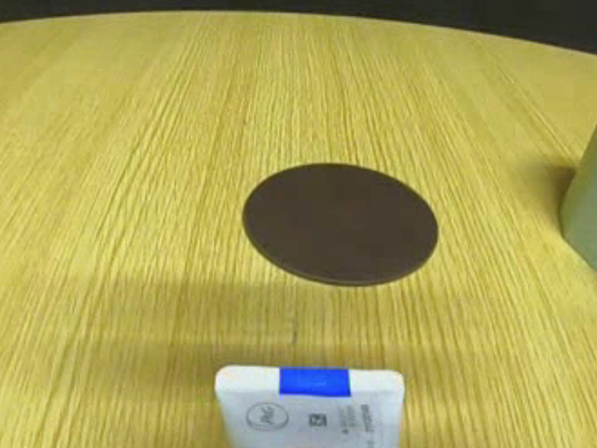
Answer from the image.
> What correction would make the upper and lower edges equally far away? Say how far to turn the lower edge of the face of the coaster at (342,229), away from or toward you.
Turn it away from me by 47°.
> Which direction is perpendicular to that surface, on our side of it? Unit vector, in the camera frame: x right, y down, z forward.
(0.06, -0.74, -0.67)
